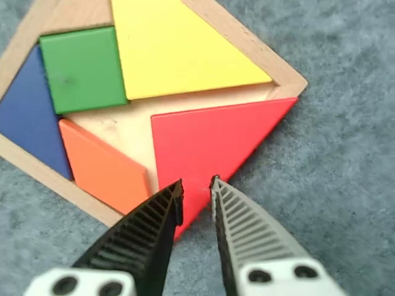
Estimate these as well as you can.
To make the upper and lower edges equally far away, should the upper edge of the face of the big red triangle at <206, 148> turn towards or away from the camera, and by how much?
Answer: Turn it away from the camera by 16 deg.
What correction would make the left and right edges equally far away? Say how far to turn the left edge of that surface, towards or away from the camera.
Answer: Turn it towards the camera by 4 deg.
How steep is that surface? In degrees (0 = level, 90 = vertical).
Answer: 4 deg.
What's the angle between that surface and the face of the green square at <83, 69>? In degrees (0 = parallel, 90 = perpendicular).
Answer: 4 deg.
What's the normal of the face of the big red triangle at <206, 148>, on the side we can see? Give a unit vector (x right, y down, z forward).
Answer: [-0.10, 0.28, -0.95]
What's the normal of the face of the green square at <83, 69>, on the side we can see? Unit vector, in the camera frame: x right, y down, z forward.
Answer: [-0.04, 0.25, -0.97]
